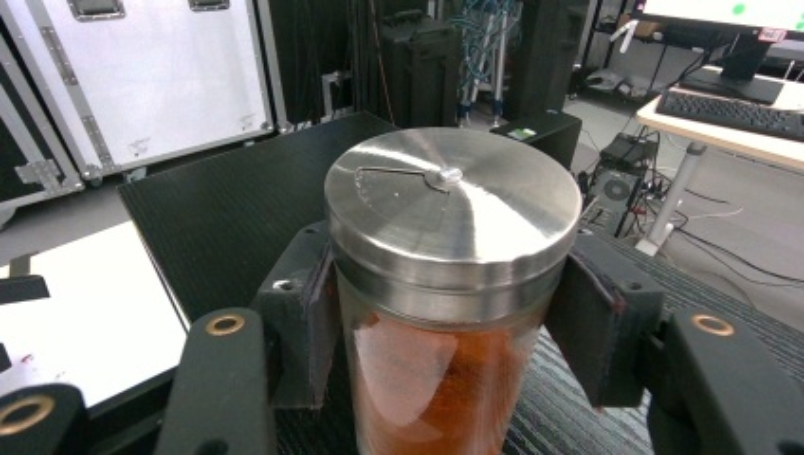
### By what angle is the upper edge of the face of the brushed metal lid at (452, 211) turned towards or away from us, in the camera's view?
away by 53°

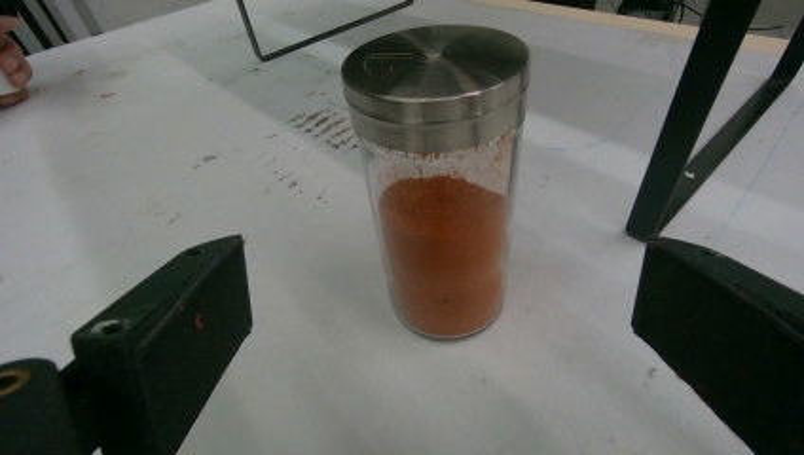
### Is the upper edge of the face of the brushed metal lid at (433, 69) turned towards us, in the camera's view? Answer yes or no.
no

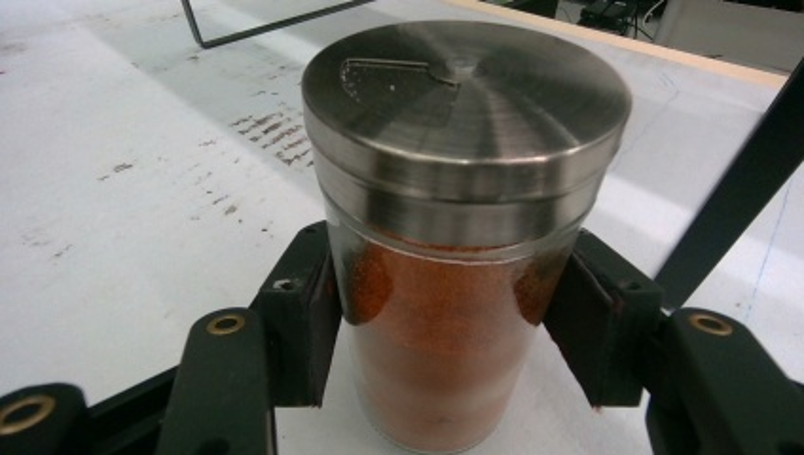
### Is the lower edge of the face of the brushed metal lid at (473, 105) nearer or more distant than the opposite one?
nearer

